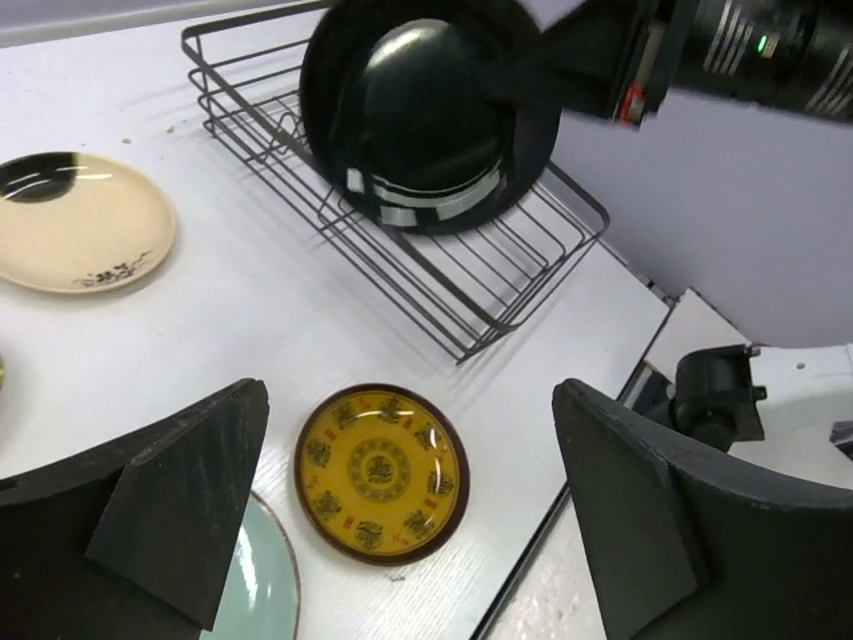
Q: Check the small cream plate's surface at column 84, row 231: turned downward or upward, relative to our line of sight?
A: Up
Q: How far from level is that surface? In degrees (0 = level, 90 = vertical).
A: 1 deg
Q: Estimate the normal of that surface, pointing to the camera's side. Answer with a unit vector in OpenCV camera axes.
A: (0.38, -0.51, -0.77)
